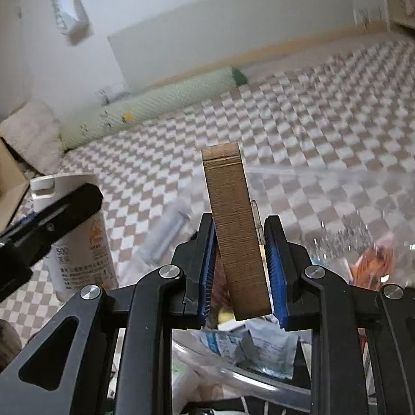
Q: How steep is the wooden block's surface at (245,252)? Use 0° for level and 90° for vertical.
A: 44°.
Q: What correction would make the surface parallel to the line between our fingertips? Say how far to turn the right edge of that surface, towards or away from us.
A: 0°.
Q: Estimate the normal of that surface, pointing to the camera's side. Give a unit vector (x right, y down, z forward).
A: [-0.13, 0.04, -0.99]
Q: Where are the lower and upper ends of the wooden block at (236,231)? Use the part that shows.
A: (255,317) and (218,144)
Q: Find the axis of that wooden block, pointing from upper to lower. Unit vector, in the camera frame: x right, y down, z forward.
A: [0.19, 0.98, 0.01]
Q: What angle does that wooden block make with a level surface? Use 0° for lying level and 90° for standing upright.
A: 42°.
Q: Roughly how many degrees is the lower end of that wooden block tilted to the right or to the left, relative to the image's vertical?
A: 12° right.
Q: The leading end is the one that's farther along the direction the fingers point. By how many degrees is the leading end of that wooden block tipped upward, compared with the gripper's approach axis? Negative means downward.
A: 66
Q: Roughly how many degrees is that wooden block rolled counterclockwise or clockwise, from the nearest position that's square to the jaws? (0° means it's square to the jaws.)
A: 13° CCW.
